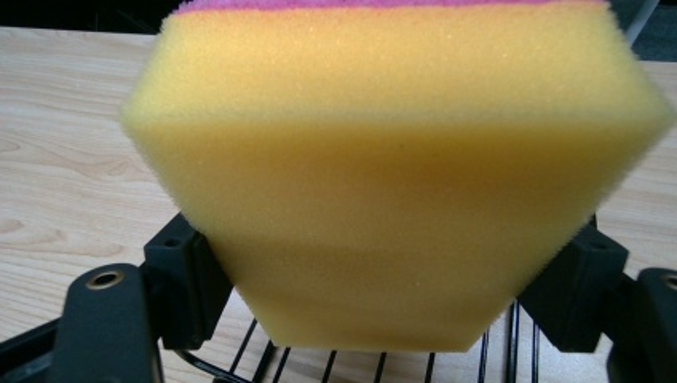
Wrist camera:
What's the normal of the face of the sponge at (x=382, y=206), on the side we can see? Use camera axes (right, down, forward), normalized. (-0.07, 0.78, -0.62)
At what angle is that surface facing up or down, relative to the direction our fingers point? 33 degrees down
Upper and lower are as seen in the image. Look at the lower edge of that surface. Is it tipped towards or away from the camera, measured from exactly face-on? away from the camera
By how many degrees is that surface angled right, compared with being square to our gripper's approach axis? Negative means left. -5
